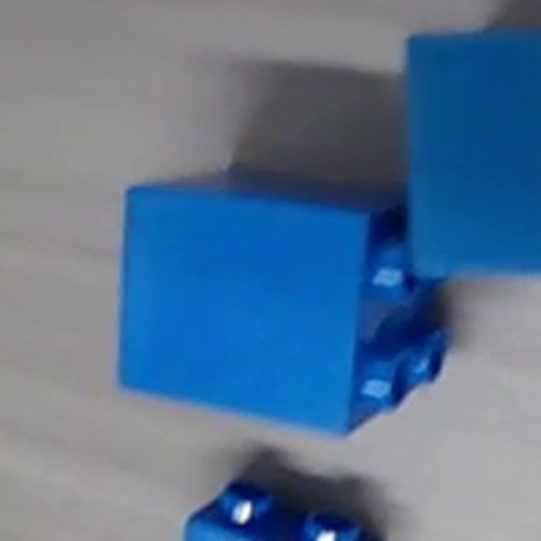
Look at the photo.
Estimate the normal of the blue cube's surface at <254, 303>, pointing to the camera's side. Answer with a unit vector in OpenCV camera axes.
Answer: (-0.46, 0.12, -0.88)
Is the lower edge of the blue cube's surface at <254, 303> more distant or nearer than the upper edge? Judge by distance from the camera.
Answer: More distant.
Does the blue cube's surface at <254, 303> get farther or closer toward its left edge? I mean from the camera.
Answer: Farther.
